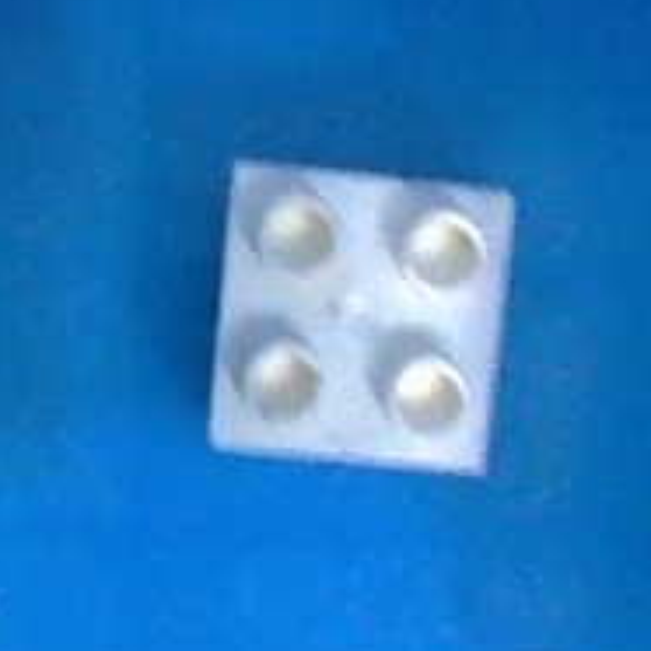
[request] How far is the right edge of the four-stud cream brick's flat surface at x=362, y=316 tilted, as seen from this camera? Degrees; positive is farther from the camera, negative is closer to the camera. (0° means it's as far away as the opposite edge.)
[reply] 4
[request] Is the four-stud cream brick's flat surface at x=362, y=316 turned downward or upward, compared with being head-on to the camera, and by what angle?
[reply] 2° upward
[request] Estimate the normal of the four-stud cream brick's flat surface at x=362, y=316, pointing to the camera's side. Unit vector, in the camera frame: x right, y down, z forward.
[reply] (0.05, -0.03, -1.00)
